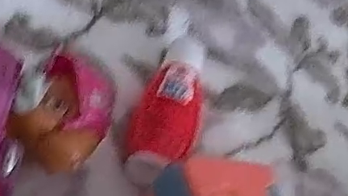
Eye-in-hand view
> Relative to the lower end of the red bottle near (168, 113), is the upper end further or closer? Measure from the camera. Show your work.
Ends: upper (197, 40); lower (137, 185)
Axis, lower to upper (right, down, forward): x=0.31, y=-0.72, z=0.62
Result: Further
